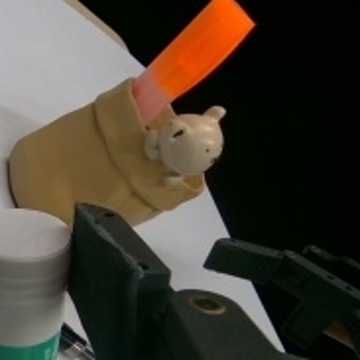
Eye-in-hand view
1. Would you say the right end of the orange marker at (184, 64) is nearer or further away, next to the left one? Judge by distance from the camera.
nearer
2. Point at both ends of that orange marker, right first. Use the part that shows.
(244, 10) and (133, 110)
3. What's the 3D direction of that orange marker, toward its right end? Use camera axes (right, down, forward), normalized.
(0.76, -0.57, -0.30)
